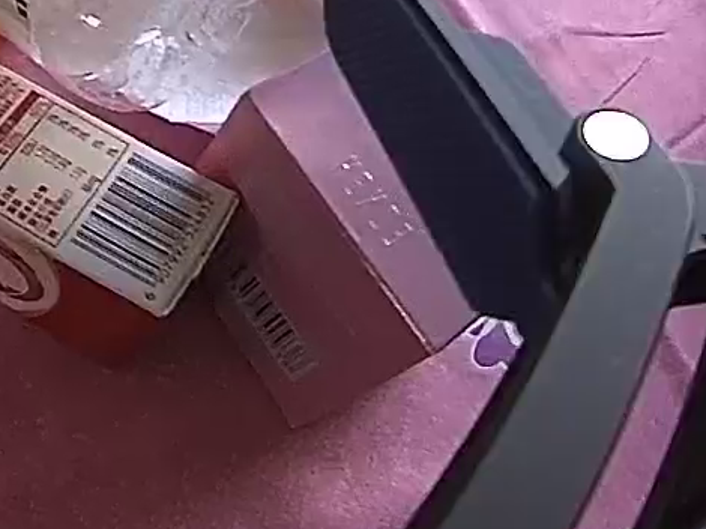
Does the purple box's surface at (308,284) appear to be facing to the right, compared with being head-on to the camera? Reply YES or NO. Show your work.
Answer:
Normal (right, down, forward): (-0.70, 0.47, -0.54)
Result: NO
